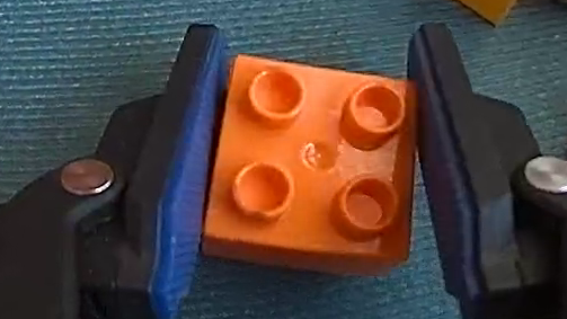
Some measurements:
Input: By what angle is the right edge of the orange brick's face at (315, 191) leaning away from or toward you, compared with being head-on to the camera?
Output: Away from me by 6°.
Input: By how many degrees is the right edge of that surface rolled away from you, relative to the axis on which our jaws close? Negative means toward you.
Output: 5
